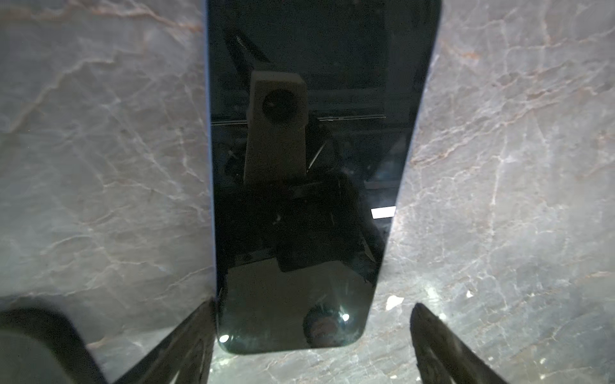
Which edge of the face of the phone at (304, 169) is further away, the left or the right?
The right edge
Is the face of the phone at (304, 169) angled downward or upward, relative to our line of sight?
Downward
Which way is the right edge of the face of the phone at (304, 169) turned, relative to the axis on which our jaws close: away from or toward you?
Away from me
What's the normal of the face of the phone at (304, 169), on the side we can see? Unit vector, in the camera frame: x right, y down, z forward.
(0.16, 0.33, -0.93)
